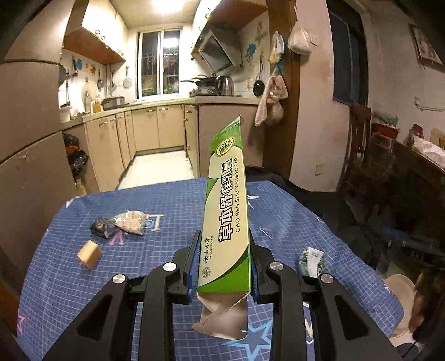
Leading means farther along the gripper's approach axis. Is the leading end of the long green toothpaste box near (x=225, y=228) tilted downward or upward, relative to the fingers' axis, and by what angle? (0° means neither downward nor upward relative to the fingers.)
39 deg upward
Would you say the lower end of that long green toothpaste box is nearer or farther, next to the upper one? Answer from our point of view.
nearer
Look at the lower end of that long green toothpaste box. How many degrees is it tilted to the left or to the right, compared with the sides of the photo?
1 deg to the left
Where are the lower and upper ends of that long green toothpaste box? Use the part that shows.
(x=222, y=339) and (x=226, y=116)
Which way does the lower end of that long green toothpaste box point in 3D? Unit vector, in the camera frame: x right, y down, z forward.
(-0.02, 0.78, -0.63)
